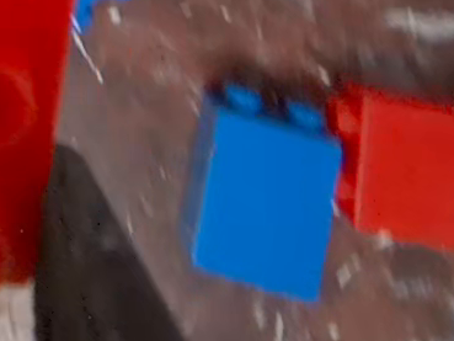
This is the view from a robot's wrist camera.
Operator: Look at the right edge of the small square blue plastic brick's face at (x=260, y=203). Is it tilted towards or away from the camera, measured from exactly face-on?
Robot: away
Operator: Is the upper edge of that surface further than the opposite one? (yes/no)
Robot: no
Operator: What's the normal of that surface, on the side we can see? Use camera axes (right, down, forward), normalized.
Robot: x=0.24, y=0.35, z=-0.91
